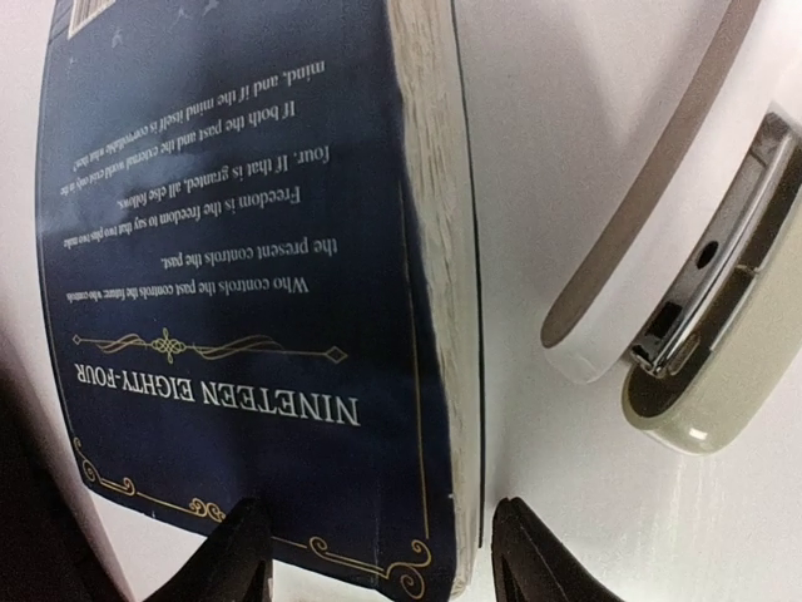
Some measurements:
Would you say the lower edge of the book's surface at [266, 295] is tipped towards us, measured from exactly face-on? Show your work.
Normal (right, down, forward): x=-0.33, y=0.16, z=-0.93
Result: no
